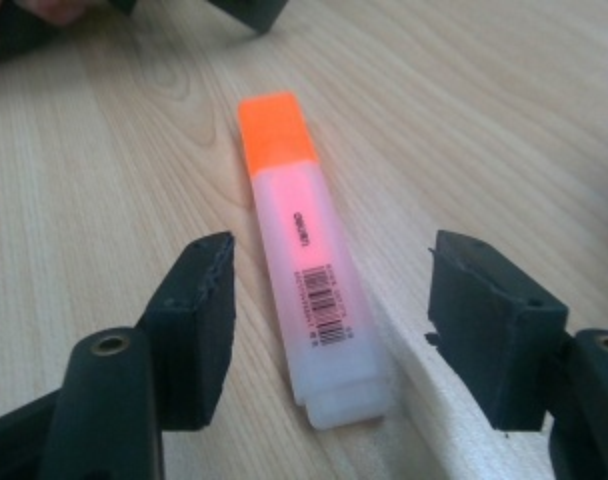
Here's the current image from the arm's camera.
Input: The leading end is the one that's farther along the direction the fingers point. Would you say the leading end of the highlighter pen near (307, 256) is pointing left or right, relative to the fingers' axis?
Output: Left.
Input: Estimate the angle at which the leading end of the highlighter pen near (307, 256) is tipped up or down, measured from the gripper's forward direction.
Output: Up by 37°.
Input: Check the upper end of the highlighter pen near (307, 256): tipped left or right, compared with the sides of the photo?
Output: Left.
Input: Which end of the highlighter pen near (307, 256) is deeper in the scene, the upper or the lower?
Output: Upper.
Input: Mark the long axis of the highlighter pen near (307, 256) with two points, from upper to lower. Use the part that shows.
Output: (261, 96) and (355, 422)
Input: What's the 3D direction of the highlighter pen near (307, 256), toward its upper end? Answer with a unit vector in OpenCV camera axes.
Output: x=-0.23, y=-0.80, z=0.56
